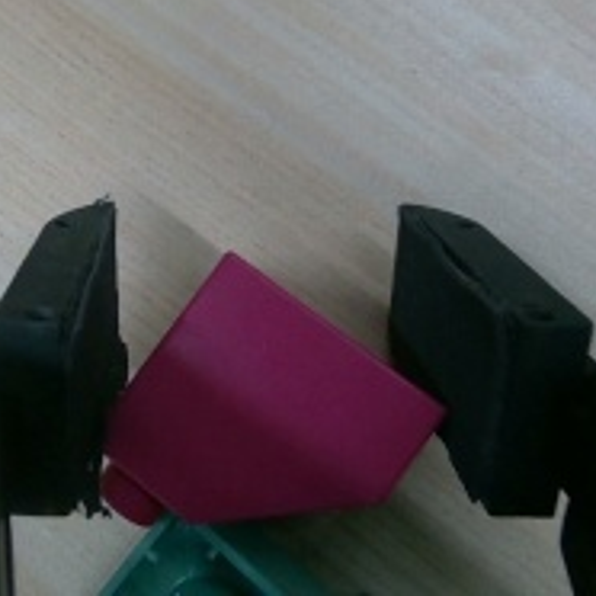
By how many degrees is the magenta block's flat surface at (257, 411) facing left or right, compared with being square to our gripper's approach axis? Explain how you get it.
Normal (right, down, forward): x=0.05, y=0.04, z=-1.00
Fingers: x=-0.14, y=-0.42, z=0.90
Result: 6° left
